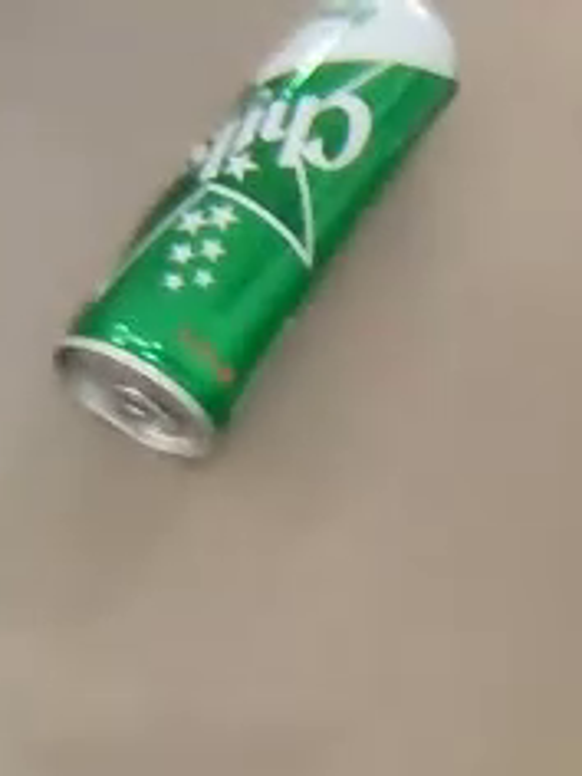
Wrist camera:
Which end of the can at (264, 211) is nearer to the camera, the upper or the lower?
the lower end

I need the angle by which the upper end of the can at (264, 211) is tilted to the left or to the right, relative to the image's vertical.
35° to the right

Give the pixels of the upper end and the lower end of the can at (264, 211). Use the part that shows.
(426, 5) and (125, 432)

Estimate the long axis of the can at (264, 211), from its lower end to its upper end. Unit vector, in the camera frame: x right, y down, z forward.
x=0.47, y=-0.82, z=0.32

